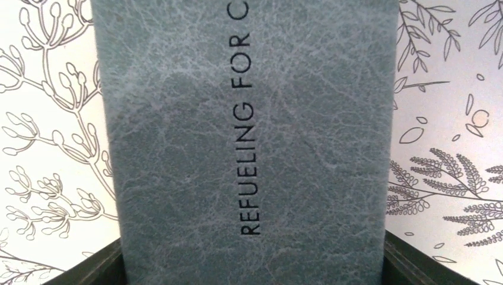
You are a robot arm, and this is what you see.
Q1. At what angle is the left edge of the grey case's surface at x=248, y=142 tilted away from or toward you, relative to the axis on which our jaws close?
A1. toward by 1 degree

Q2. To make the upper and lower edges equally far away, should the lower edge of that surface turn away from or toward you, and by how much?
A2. turn it toward me by 12 degrees

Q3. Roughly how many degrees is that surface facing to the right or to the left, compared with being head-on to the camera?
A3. left by 2 degrees

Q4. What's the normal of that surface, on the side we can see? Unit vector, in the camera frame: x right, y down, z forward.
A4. (-0.03, 0.21, -0.98)

